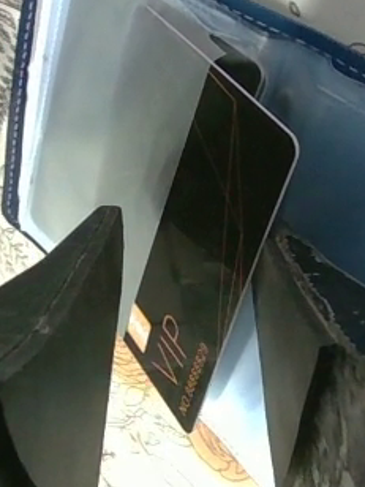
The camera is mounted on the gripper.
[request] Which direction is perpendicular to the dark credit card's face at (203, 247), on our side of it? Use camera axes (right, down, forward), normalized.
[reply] (-0.77, 0.21, -0.60)
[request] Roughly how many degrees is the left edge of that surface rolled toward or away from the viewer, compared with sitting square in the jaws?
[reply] 50° away.
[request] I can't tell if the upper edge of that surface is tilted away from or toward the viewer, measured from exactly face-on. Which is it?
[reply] Toward.
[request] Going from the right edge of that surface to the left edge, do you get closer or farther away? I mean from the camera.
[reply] Farther away.
